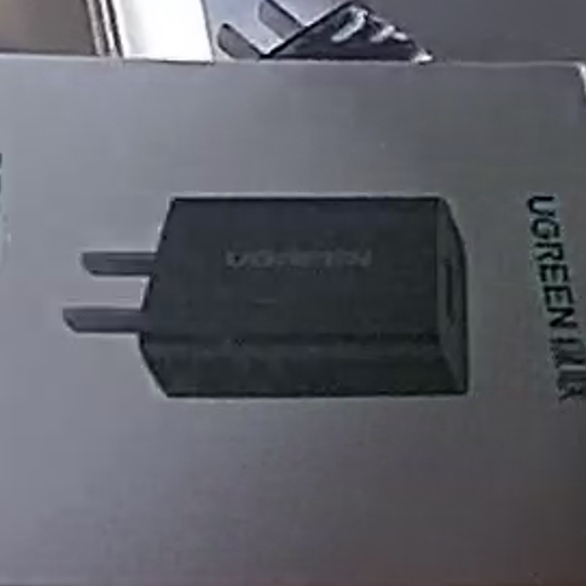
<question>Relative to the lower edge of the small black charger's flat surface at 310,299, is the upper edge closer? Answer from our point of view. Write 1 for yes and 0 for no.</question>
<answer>0</answer>
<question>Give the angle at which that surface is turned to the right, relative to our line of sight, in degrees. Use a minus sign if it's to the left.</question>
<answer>4</answer>
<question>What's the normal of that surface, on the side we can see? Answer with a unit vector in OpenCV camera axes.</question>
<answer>(0.05, -0.58, -0.81)</answer>
